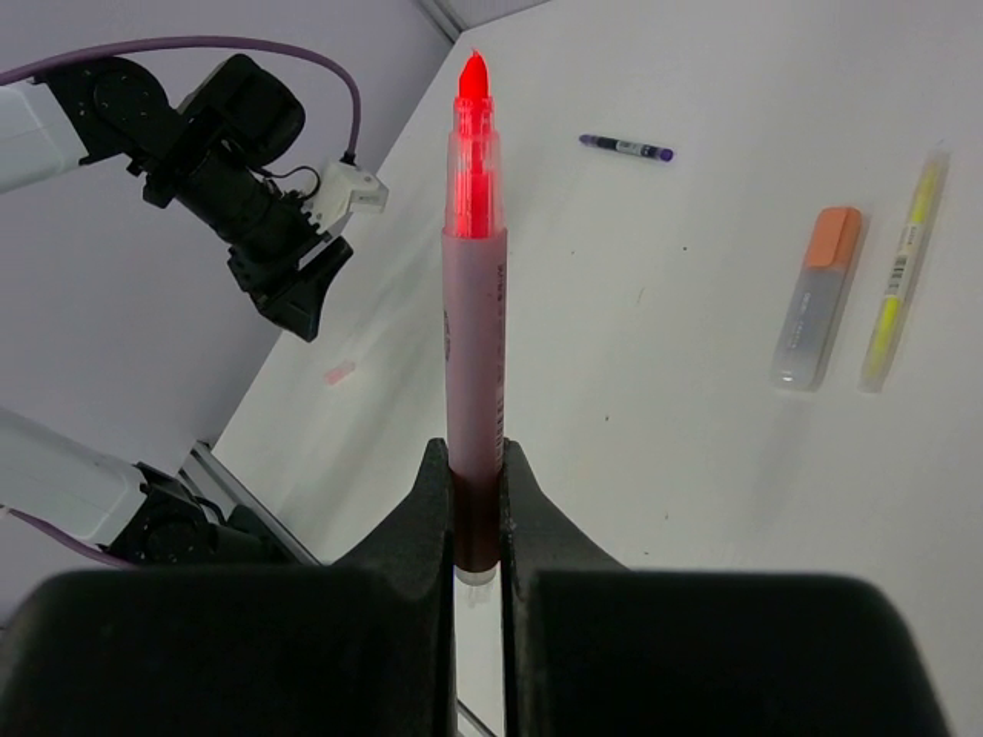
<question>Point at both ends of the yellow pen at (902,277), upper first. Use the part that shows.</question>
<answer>(937,152) and (870,392)</answer>
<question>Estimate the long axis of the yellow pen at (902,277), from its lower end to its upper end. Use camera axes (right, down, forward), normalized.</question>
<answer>[0.40, -0.89, 0.23]</answer>
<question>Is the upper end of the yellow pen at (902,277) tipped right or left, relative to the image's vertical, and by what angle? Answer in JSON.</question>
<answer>{"direction": "right", "degrees": 16}</answer>
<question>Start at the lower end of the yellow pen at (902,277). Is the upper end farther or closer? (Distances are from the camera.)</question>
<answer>farther</answer>
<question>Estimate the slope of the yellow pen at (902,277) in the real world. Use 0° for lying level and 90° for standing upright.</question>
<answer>0 deg</answer>
